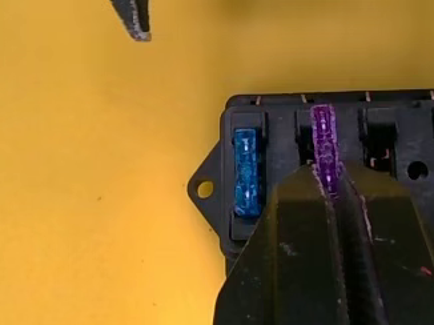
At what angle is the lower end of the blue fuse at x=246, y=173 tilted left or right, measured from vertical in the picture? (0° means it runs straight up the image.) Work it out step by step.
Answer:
Ends: lower x=247, y=217; upper x=246, y=129
Result: Right by 1°
